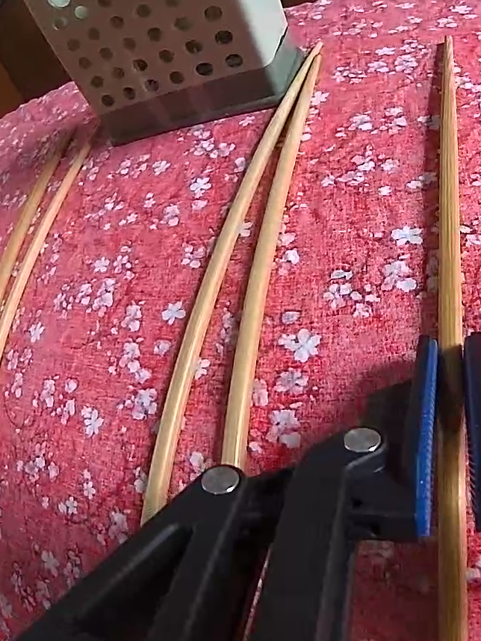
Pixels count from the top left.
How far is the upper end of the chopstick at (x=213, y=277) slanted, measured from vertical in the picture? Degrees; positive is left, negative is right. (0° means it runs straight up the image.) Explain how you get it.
Ends: upper (x=319, y=42); lower (x=151, y=525)
Result: -19
